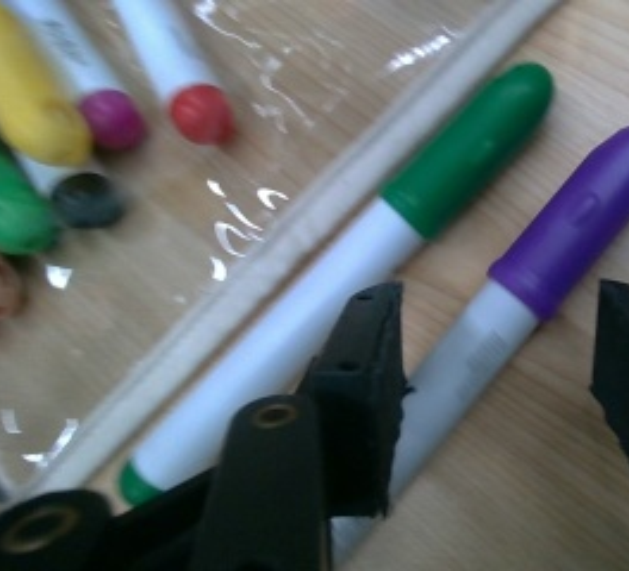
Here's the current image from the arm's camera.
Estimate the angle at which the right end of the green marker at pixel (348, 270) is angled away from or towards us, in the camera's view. 11 degrees towards
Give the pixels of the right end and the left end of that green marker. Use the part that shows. (547, 73) and (122, 495)
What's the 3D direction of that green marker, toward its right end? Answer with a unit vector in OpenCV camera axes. (0.68, -0.70, -0.20)
